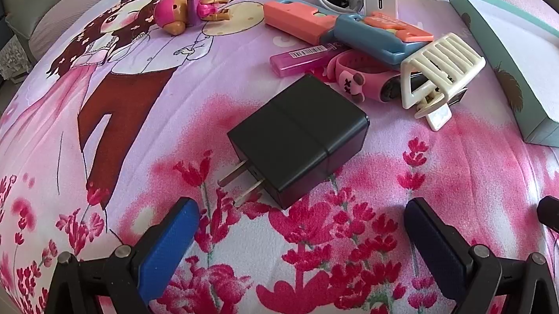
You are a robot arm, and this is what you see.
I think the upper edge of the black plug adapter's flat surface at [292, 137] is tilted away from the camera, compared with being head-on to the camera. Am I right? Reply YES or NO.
YES
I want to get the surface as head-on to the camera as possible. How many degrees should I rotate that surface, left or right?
Turn it 5° right.
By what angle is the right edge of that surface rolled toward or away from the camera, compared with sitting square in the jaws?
4° toward.
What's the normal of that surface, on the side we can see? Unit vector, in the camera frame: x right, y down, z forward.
(-0.13, -0.43, -0.90)
